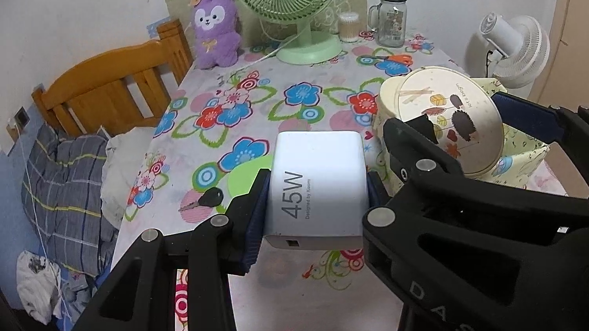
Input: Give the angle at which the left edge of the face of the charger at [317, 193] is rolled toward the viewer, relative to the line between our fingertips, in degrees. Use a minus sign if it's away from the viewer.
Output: -3
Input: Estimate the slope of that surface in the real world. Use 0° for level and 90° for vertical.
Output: 9°
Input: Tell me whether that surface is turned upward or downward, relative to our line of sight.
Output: upward
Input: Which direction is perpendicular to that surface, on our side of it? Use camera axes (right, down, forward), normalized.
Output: x=-0.11, y=-0.49, z=-0.87
